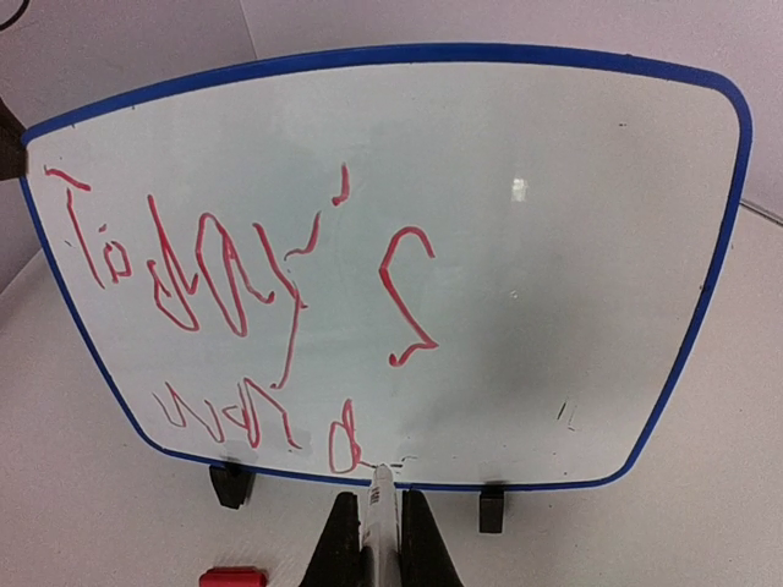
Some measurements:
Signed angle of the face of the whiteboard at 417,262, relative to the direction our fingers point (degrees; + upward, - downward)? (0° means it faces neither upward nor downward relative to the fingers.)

-7

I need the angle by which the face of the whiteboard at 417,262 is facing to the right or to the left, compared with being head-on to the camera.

to the left by 4°

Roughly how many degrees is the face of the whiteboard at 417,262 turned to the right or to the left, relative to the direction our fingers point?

to the left by 8°

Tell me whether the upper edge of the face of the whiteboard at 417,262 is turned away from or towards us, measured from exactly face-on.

towards us

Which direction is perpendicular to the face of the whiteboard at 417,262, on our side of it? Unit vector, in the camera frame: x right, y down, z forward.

x=-0.11, y=0.54, z=-0.83

